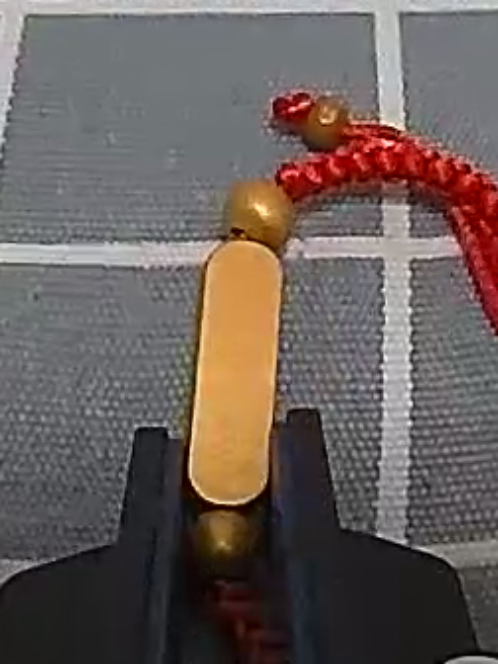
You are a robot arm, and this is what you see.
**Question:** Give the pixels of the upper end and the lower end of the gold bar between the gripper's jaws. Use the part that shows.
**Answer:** [245, 239] and [224, 507]

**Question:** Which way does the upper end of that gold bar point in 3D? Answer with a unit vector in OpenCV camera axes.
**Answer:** [0.06, -0.87, 0.49]

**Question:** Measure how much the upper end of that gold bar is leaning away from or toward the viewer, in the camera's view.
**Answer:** Away from the viewer by 28°.

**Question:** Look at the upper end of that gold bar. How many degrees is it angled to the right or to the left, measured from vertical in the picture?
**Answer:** To the right by 4°.

